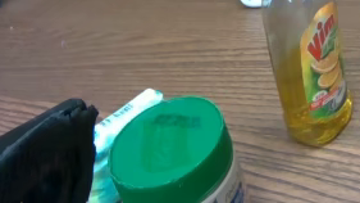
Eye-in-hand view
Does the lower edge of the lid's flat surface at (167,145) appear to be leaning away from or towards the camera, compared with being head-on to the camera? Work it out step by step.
Normal (right, down, forward): (-0.29, -0.74, -0.61)
Result: Towards.
